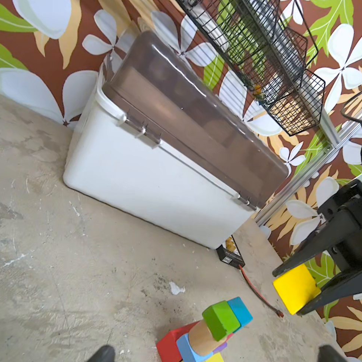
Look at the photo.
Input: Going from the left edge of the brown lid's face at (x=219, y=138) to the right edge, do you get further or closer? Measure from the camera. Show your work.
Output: Normal (right, down, forward): (0.23, 0.48, -0.85)
Result: Further.
